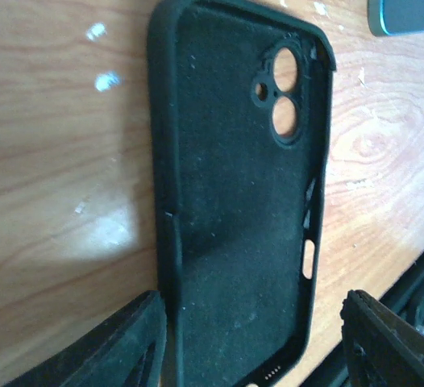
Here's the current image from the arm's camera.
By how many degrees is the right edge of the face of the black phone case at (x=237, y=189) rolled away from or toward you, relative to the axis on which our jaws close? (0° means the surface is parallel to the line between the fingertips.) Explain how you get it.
Normal (right, down, forward): x=0.61, y=0.18, z=-0.77
Line between the fingertips: x=0.99, y=-0.01, z=-0.13
Result: away by 45 degrees
